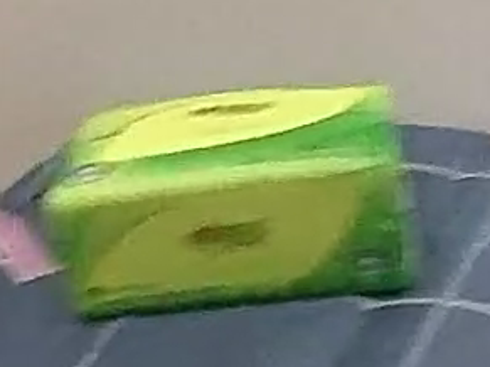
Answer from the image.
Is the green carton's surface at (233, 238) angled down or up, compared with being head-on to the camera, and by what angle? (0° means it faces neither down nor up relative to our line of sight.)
Down by 26°.
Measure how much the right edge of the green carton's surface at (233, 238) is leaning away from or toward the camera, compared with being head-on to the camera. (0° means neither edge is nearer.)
Toward by 5°.
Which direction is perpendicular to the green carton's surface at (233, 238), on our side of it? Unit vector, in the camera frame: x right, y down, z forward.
x=-0.07, y=0.39, z=-0.92
